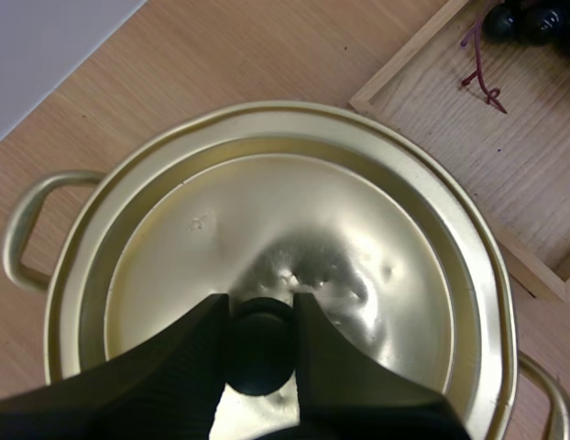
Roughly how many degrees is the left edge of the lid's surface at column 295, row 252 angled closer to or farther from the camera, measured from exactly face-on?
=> farther by 6 deg
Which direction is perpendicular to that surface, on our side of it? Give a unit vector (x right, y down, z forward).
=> [-0.13, -0.04, -0.99]
